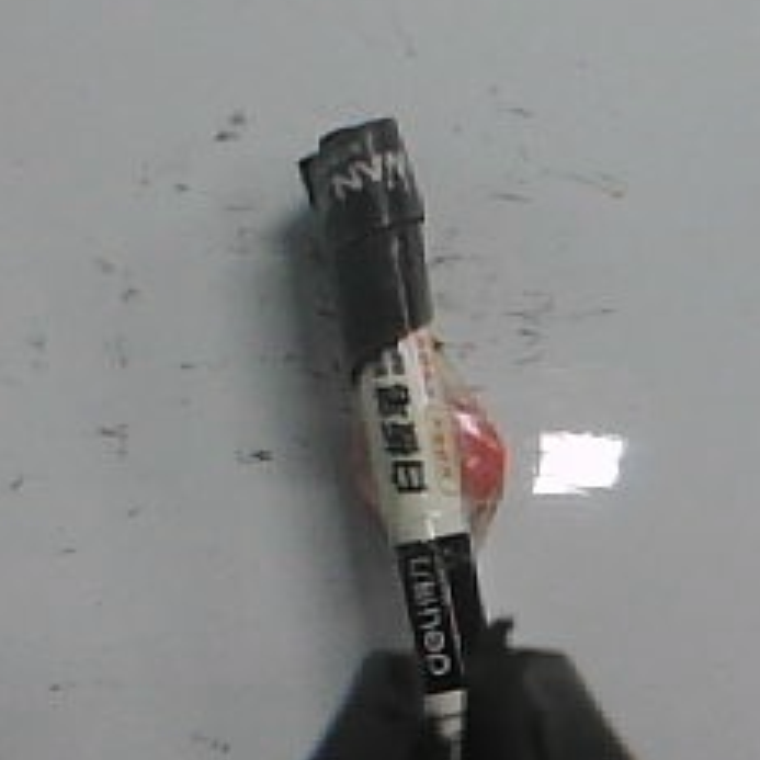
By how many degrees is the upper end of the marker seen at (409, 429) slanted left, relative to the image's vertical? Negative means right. 11
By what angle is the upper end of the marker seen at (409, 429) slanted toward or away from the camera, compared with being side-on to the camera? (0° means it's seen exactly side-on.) Away by 2 degrees.
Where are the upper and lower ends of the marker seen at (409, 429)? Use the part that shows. (349, 125) and (470, 735)
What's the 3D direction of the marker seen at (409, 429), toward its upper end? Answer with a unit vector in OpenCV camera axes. x=-0.19, y=-0.98, z=0.08
